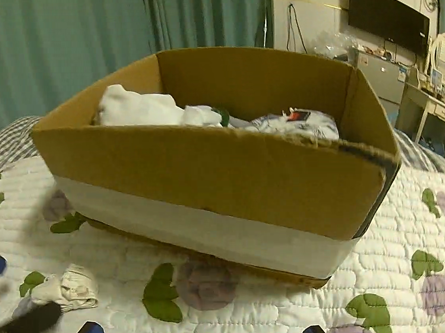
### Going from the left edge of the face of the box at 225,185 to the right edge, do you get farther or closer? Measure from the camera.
closer

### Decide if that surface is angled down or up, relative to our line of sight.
down

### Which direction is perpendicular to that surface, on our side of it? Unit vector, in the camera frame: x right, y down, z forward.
(-0.30, 0.56, -0.77)

